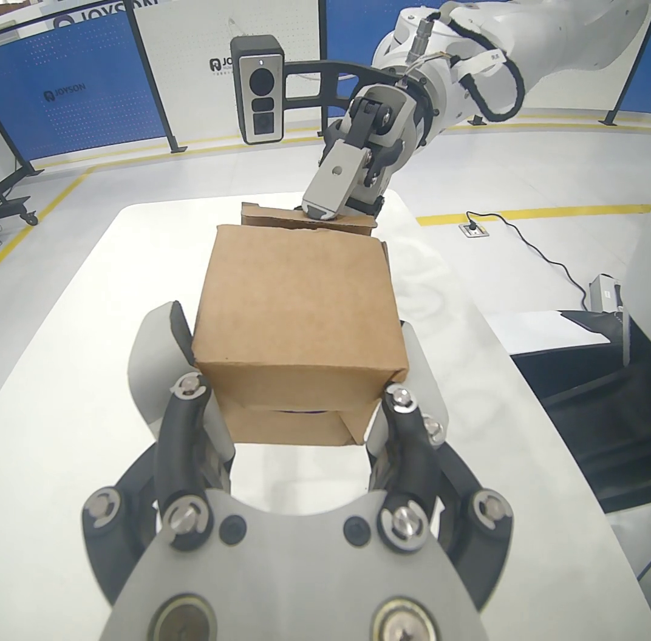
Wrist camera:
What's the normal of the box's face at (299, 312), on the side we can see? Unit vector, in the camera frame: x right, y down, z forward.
[0.11, -0.60, -0.79]
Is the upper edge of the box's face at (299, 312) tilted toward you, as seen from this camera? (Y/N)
N
